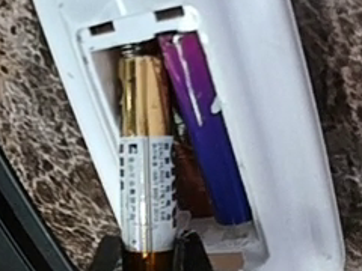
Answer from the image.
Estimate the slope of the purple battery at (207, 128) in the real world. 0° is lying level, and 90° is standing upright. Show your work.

Ends: upper (176, 32); lower (237, 224)
Axis, lower to upper (right, down, forward): [-0.29, -0.86, -0.43]
Up: [-0.29, 0.50, -0.82]
Result: 0°

